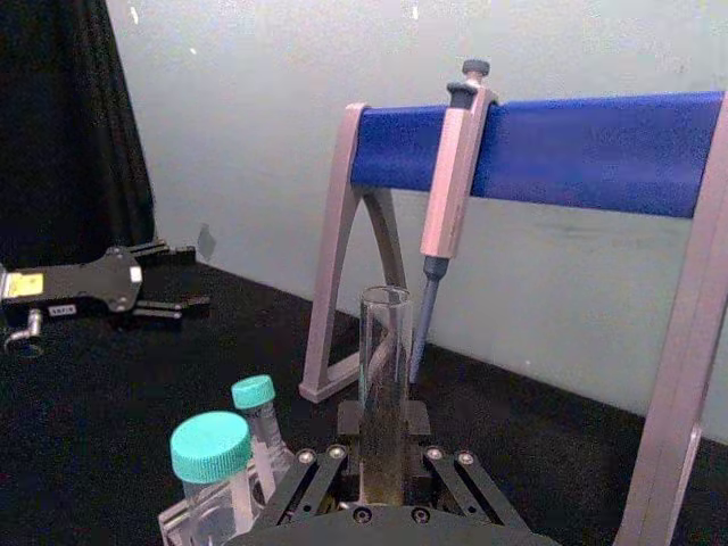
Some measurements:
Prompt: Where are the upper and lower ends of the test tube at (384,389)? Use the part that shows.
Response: (388,286) and (380,504)

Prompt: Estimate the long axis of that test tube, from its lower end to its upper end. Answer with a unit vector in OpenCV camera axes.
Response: [0.03, -0.98, -0.18]

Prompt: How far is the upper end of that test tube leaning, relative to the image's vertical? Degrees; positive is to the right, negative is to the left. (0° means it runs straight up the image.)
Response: 2

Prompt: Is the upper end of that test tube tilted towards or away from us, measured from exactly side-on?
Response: Towards us.

